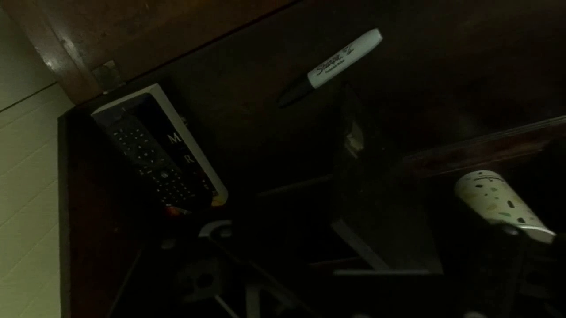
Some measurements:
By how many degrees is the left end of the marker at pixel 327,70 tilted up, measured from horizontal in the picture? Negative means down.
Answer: -36
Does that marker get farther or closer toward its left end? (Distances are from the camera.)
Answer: farther
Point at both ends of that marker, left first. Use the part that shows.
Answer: 278,105 and 380,32
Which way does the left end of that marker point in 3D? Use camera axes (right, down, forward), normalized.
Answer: [-0.75, 0.45, 0.49]
